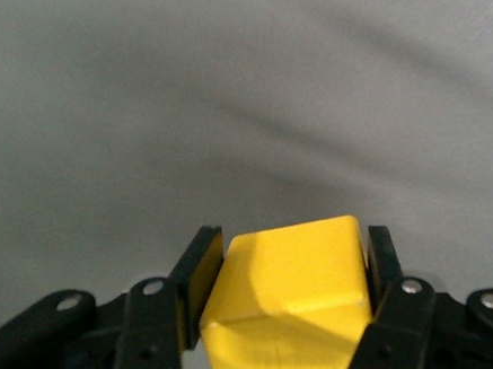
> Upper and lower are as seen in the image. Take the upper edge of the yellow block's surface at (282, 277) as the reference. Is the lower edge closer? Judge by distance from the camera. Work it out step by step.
Normal (right, down, forward): x=-0.25, y=-0.86, z=-0.44
Result: Yes.
